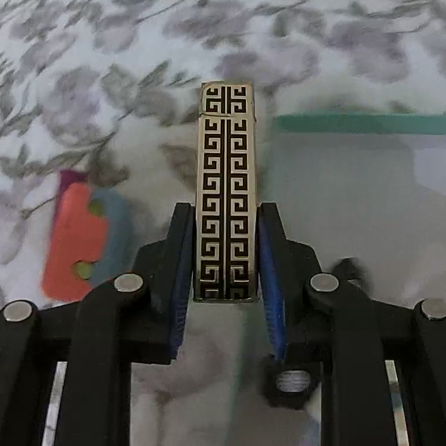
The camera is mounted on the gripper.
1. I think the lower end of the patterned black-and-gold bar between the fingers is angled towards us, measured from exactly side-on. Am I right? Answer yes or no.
Yes
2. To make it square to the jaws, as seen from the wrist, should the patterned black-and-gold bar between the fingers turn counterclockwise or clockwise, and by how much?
Turn it 2° CCW
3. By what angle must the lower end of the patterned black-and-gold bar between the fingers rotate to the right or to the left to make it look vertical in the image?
Turn it 1° right
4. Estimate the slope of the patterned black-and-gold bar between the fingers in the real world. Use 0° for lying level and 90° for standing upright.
8°
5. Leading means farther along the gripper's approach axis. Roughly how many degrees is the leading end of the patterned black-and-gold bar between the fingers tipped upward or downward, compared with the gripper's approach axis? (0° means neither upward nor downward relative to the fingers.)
47° up
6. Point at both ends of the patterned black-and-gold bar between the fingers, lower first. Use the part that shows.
[225, 301] and [228, 81]
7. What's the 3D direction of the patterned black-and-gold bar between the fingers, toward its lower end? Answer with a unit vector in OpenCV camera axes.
[-0.02, 0.98, -0.20]
